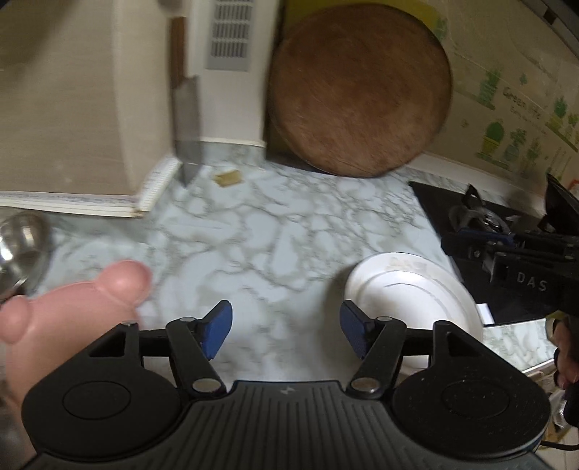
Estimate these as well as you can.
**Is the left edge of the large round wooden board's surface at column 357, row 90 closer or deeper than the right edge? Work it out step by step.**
Normal (right, down, forward): [0.09, 0.71, -0.70]
Result: Closer.

